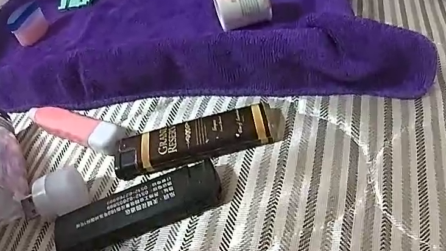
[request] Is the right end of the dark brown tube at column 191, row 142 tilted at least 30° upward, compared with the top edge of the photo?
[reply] No.
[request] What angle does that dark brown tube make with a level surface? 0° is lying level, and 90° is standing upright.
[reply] 0°.
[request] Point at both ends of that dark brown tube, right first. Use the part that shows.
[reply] column 270, row 121 and column 113, row 164
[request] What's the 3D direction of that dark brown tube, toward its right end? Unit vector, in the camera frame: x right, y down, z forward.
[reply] (0.97, -0.25, -0.04)
